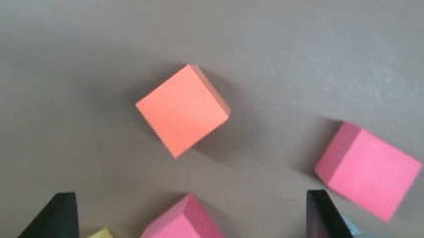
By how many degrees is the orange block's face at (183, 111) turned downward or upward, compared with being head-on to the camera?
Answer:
Down by 6 degrees.
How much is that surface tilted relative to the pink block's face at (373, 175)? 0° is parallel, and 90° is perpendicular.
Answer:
3 degrees.
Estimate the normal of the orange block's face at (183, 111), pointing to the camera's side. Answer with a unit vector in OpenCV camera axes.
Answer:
[-0.06, 0.12, -0.99]
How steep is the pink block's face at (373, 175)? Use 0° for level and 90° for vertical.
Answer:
2 degrees.
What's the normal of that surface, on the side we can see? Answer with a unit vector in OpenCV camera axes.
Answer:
[-0.11, 0.13, -0.99]
